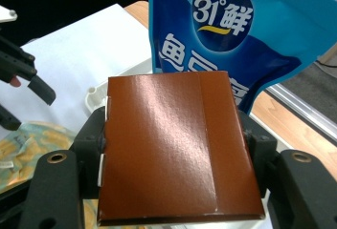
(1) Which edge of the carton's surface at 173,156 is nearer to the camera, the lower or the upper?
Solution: the lower edge
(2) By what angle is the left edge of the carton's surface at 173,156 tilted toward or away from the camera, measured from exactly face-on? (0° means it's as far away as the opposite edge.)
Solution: toward the camera by 3 degrees
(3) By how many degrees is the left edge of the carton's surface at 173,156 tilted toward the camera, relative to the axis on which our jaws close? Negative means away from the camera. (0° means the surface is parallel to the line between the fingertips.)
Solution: -2
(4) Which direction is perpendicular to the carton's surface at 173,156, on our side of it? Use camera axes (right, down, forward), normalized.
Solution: x=0.03, y=-0.48, z=-0.88
